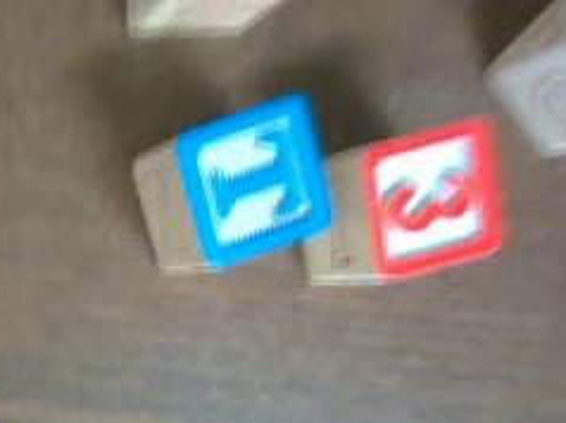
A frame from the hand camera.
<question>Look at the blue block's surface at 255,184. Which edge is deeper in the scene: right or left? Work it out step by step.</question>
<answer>Normal (right, down, forward): (0.46, -0.07, -0.89)
Result: The right edge.</answer>
